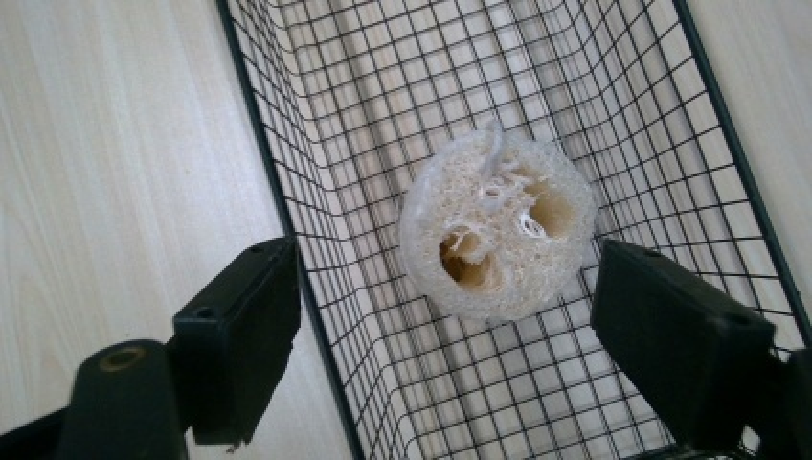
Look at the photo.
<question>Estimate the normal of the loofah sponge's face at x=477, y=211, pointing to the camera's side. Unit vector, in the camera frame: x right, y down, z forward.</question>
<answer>x=0.09, y=0.17, z=-0.98</answer>
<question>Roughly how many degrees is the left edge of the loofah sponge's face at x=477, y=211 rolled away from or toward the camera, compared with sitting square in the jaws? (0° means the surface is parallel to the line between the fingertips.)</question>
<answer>5 degrees toward</answer>
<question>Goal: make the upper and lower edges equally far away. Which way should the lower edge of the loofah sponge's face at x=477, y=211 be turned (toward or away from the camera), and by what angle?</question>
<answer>turn it 8 degrees toward the camera</answer>
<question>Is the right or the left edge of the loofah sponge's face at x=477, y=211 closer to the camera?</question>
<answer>left</answer>
